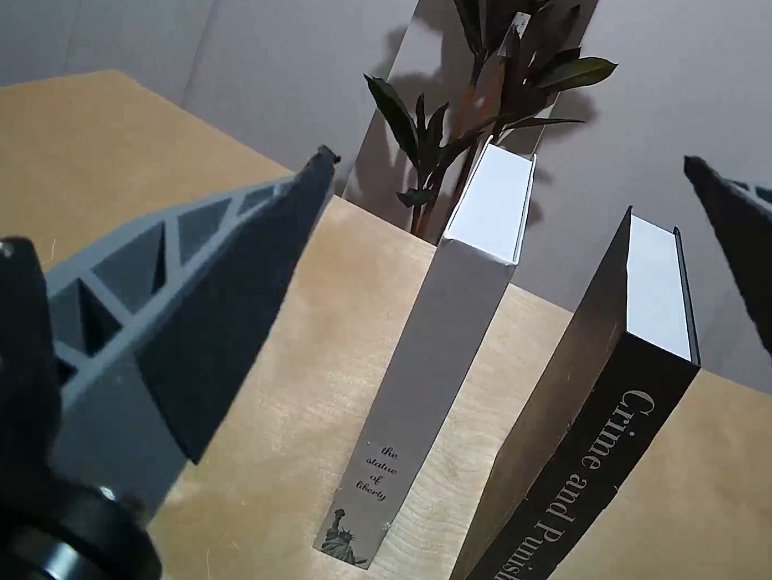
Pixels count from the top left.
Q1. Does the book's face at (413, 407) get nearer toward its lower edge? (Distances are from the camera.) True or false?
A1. False

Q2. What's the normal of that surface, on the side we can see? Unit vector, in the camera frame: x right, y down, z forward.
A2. [-0.30, 0.53, -0.80]

